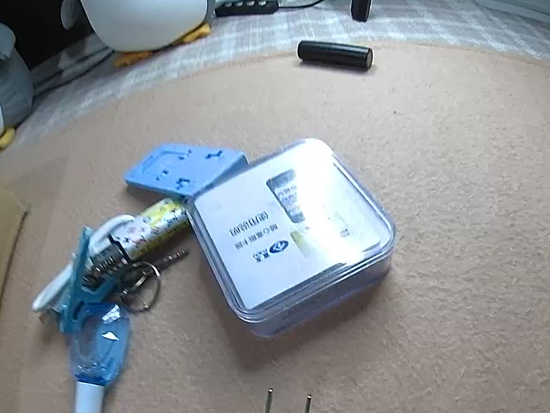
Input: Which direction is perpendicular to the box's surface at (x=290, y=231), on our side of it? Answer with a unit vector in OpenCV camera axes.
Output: x=-0.20, y=-0.59, z=-0.78
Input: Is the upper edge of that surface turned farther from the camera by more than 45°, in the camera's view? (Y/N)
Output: N
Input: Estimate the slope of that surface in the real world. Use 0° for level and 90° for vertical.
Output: 1°
